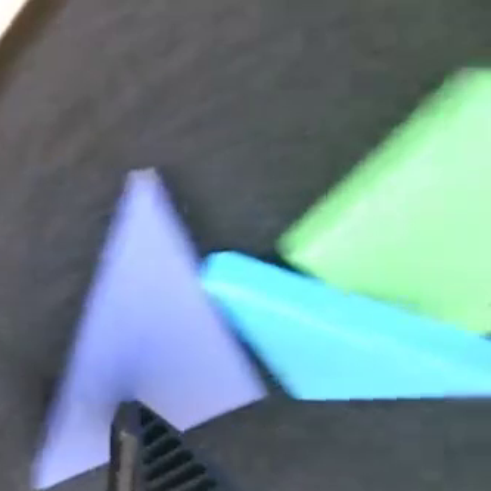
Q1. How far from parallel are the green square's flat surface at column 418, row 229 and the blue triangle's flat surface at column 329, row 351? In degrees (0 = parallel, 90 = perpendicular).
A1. 24 deg.

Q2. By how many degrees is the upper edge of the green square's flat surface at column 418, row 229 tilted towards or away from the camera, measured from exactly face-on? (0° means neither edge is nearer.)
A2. Towards the camera by 26 deg.

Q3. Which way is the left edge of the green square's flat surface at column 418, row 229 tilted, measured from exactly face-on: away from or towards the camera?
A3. Towards the camera.

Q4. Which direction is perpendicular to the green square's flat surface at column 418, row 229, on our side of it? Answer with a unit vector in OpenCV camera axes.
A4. (0.21, 0.42, -0.88)

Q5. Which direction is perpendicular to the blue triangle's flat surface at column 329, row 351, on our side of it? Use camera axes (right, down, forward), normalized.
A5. (-0.11, 0.65, -0.75)

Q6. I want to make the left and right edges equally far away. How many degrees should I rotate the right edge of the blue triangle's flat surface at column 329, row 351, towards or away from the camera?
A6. Turn it away from the camera by 5 deg.

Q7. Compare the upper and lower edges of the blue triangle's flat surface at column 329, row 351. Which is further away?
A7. The lower edge.

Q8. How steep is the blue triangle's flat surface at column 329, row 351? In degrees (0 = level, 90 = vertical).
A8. 26 deg.

